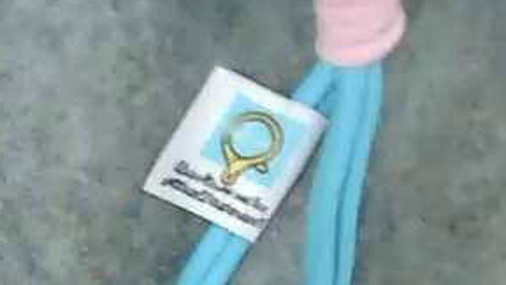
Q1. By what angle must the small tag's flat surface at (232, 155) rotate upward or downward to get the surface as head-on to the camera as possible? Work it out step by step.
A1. Normal (right, down, forward): (0.29, 0.13, -0.95)
Result: turn it 8° upward

